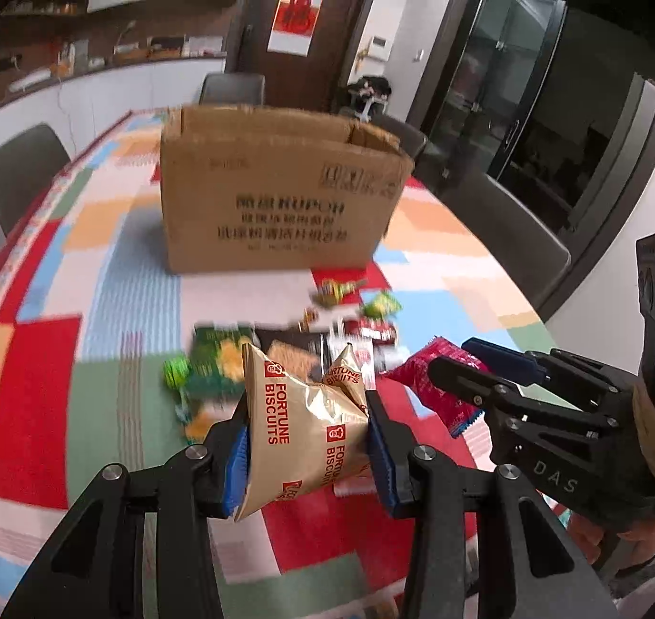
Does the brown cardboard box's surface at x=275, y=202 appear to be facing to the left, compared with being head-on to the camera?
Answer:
No.
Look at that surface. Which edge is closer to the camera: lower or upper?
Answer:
The upper edge.
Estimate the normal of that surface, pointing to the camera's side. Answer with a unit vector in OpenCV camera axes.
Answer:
(0.27, 0.77, -0.58)
